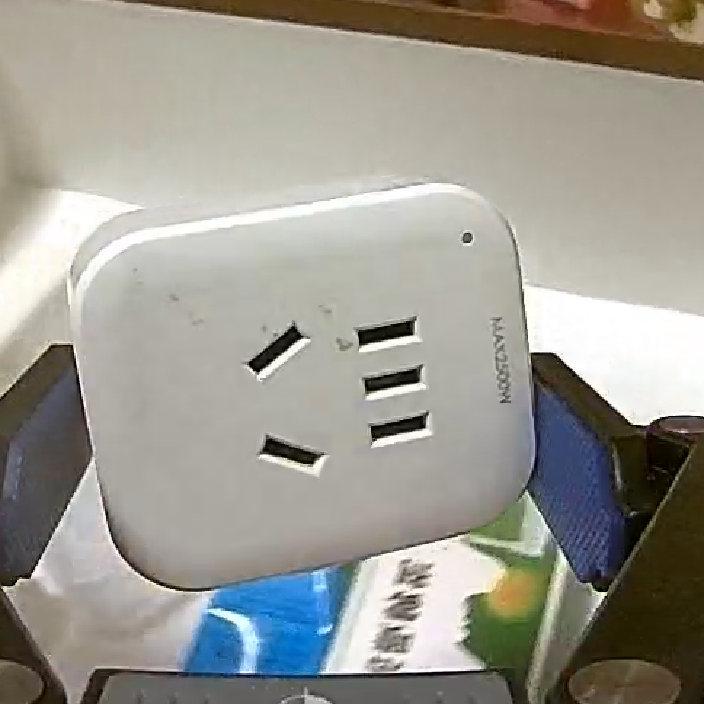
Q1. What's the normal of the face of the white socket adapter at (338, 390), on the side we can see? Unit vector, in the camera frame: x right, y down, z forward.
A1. x=0.23, y=0.21, z=-0.95

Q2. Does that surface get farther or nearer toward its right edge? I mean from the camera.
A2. Farther

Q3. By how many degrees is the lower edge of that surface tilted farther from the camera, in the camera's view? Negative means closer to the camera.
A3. 15

